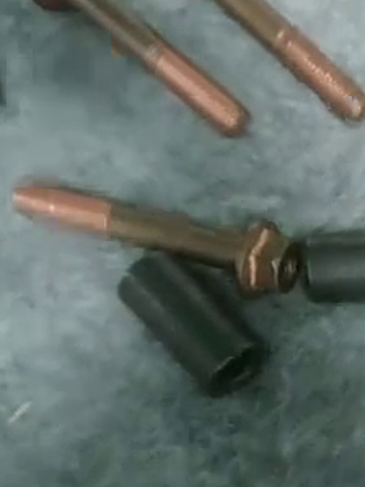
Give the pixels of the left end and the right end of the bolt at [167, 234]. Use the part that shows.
[14, 194] and [300, 268]

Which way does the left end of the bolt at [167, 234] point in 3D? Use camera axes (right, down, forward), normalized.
[-0.83, -0.21, 0.53]

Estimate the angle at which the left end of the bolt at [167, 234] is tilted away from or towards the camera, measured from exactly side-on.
34 deg away.

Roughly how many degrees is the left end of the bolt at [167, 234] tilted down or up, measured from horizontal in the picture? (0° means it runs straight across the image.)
15 deg up.

